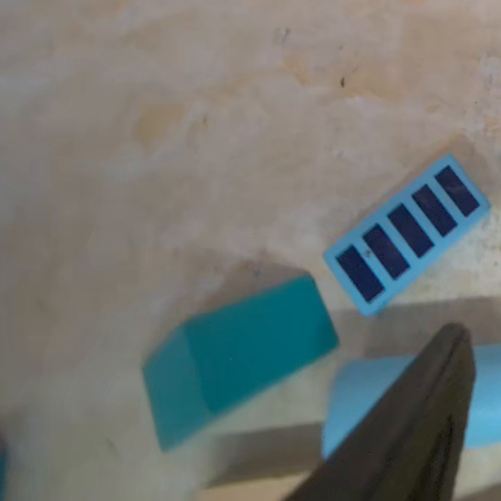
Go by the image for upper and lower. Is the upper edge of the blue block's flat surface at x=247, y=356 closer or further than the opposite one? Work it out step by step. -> Normal (right, down, forward): [0.30, -0.35, -0.89]
Result: Further.
